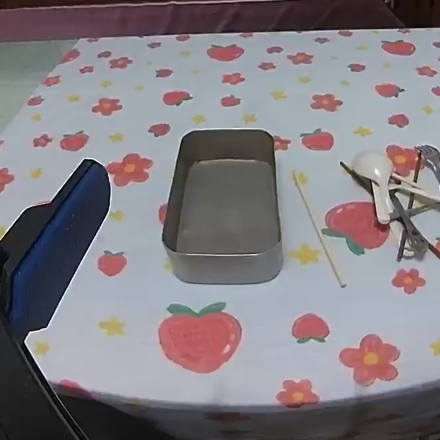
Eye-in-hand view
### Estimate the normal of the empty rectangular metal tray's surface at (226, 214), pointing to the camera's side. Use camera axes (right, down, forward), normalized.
(-0.08, -0.65, -0.76)

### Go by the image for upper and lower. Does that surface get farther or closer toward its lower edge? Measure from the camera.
Closer.

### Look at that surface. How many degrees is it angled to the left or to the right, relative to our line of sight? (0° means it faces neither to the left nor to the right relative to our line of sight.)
5° left.

